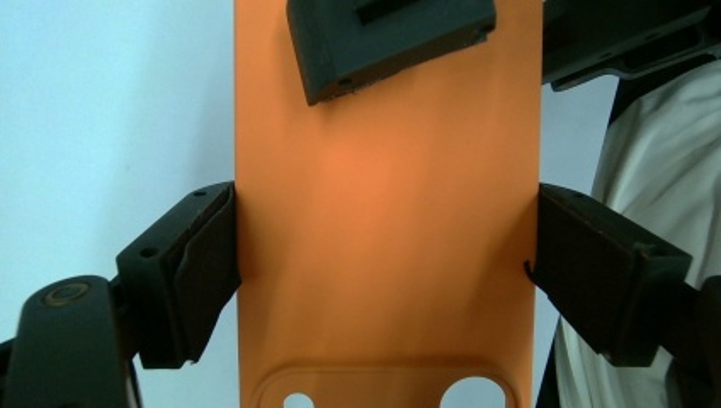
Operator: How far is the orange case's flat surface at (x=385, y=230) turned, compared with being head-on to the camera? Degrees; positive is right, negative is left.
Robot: 6
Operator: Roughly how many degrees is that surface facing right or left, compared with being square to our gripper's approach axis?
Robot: 2 deg right
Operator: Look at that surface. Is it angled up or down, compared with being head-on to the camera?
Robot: Down
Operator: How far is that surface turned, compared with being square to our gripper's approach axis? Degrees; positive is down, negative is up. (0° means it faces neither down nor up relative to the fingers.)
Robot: -13
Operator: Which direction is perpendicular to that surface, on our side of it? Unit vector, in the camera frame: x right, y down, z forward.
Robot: x=0.03, y=0.07, z=-1.00
